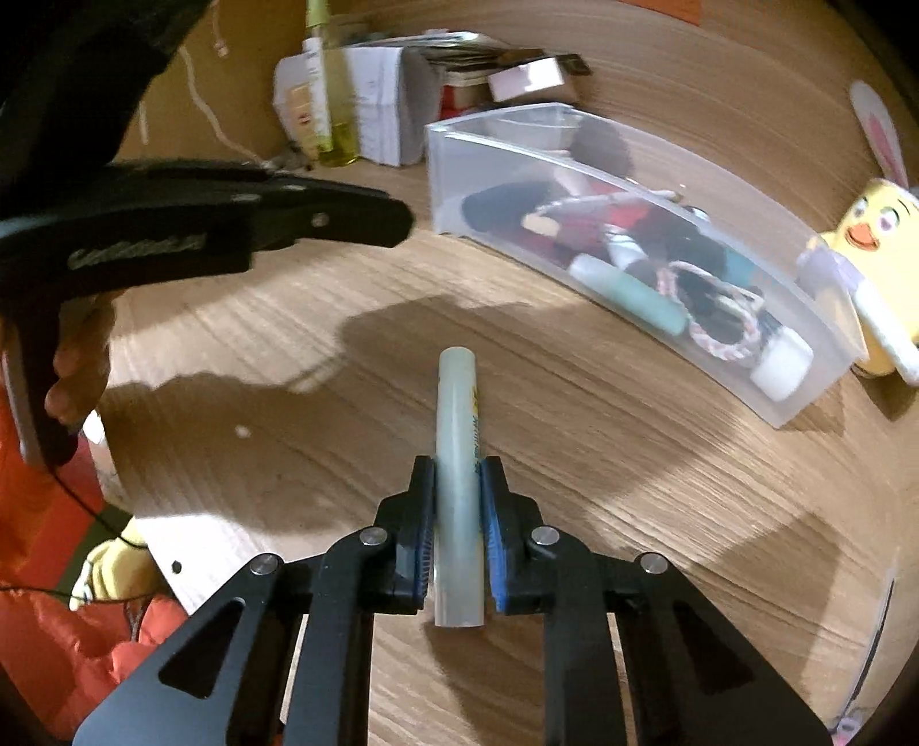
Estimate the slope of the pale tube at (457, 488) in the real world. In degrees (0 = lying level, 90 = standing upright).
1 degree

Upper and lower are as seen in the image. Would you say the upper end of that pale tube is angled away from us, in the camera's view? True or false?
true

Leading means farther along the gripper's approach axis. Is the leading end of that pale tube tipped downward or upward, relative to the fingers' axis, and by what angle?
40 degrees upward

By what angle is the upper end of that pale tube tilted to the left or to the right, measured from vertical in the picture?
1 degree to the left

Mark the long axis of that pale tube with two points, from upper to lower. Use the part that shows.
(454, 347) and (460, 626)

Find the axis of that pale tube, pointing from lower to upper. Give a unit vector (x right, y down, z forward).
[-0.03, -0.80, 0.59]

